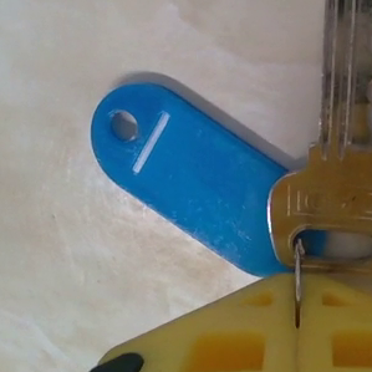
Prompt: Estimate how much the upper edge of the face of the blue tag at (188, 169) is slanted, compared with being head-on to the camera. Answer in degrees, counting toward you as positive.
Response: 25

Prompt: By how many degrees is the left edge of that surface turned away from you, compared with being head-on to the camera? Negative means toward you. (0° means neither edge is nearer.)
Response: 28

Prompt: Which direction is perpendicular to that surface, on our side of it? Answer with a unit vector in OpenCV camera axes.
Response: x=-0.43, y=0.41, z=-0.80

